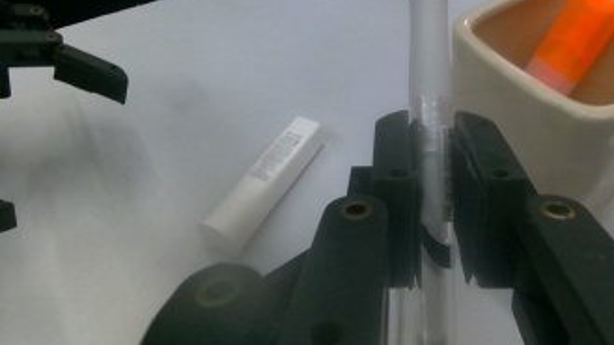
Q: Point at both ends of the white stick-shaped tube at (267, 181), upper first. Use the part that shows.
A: (317, 123) and (211, 246)
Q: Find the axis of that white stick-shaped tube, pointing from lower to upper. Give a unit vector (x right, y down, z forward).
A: (0.54, -0.69, 0.49)
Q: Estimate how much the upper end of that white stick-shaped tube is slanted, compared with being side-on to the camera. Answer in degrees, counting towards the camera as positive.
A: -26
